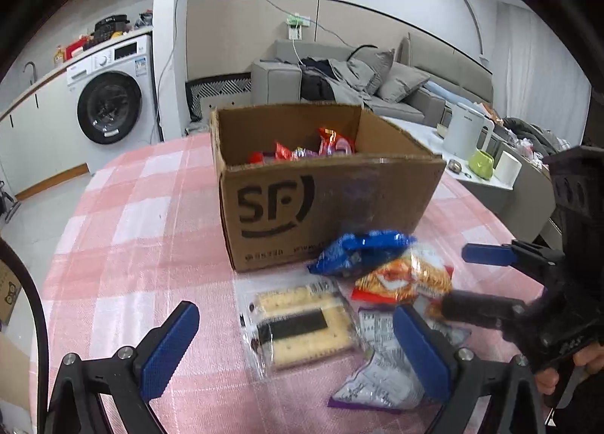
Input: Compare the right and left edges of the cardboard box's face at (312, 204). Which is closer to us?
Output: left
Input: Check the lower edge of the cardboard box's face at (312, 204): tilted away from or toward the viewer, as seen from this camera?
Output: away
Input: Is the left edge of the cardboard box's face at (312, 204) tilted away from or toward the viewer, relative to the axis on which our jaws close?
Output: toward
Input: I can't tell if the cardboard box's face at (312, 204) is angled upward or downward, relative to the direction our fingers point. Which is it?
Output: down
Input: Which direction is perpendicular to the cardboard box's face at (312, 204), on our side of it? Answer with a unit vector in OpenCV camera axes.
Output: x=0.29, y=0.64, z=-0.71
